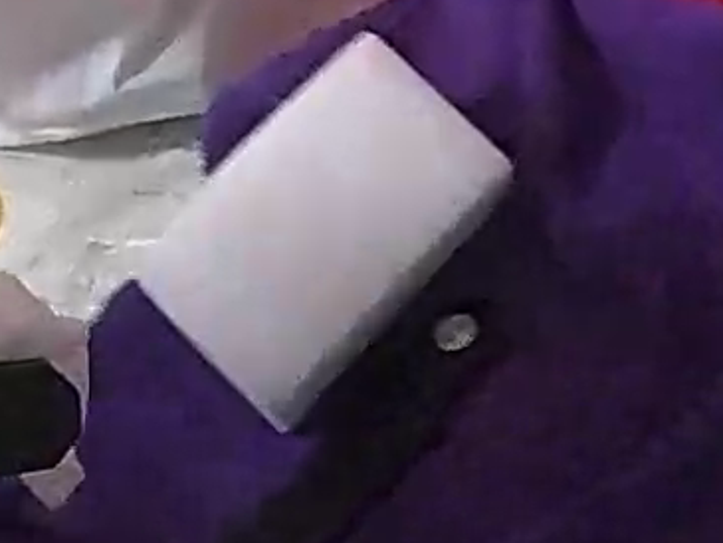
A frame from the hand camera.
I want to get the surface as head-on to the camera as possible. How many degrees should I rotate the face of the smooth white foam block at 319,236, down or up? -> turn it down by 16°
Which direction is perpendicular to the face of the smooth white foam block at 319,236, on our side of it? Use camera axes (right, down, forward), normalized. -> x=0.02, y=-0.24, z=-0.97
